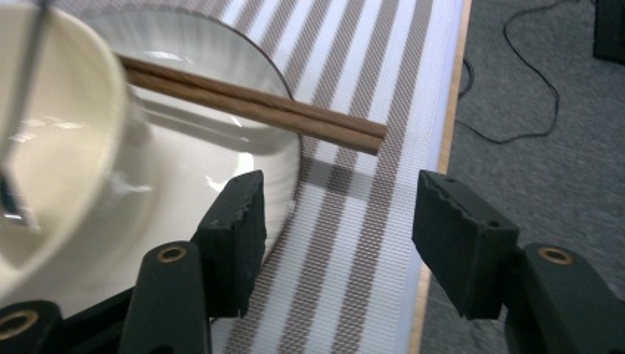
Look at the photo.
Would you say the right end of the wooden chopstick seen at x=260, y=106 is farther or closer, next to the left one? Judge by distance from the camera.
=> closer
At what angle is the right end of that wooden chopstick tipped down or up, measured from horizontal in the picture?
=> 15 degrees down
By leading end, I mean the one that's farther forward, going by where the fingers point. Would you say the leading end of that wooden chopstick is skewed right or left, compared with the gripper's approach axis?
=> left
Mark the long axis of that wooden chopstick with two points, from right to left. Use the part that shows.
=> x=382, y=140 and x=118, y=67
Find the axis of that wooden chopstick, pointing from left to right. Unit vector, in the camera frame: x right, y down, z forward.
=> (0.94, 0.29, -0.16)
